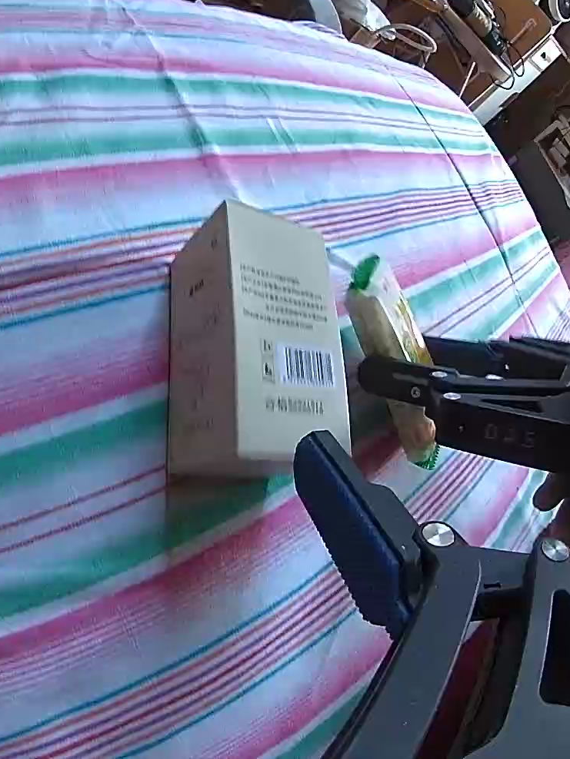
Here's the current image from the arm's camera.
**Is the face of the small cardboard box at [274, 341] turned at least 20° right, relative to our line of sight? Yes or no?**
Yes

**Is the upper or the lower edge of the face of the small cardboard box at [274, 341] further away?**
The upper edge

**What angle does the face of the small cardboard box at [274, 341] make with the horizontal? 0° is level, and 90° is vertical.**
2°

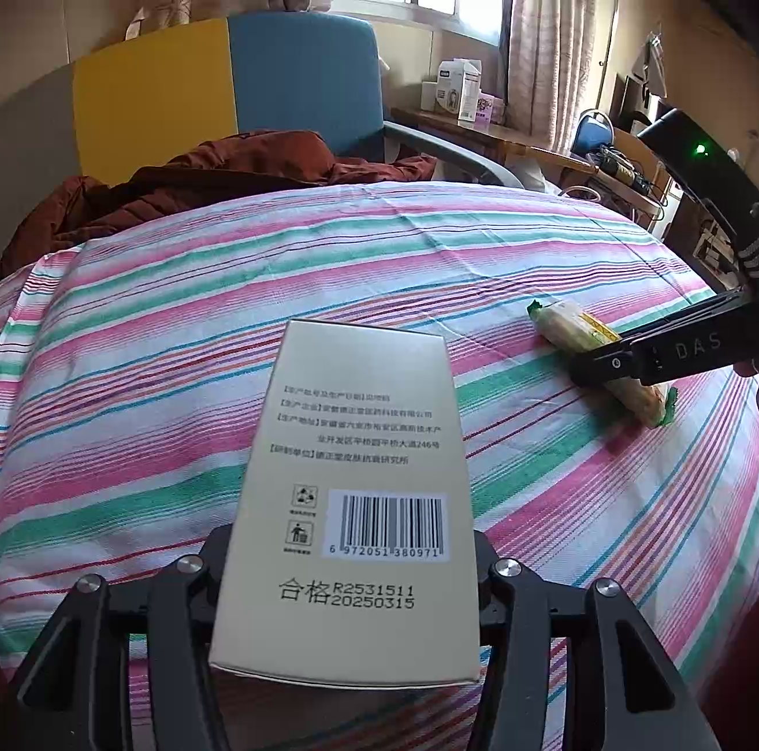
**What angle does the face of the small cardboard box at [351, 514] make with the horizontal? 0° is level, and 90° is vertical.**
1°

